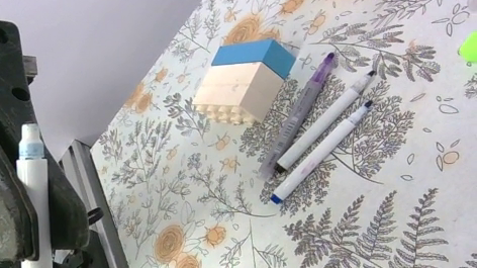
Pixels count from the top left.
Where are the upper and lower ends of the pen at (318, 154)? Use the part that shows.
(371, 101) and (273, 201)
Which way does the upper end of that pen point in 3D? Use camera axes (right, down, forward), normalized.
[0.63, -0.78, -0.04]
